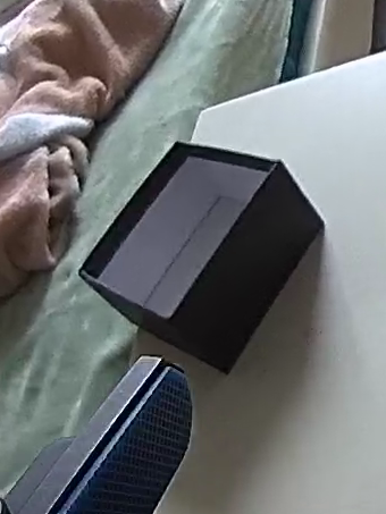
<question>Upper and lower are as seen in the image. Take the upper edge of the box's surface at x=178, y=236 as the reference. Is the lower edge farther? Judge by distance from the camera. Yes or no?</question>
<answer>no</answer>
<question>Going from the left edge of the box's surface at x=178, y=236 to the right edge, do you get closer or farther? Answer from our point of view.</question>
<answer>closer</answer>
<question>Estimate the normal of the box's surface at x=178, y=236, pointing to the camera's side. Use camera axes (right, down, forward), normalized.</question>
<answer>(-0.53, -0.57, -0.63)</answer>
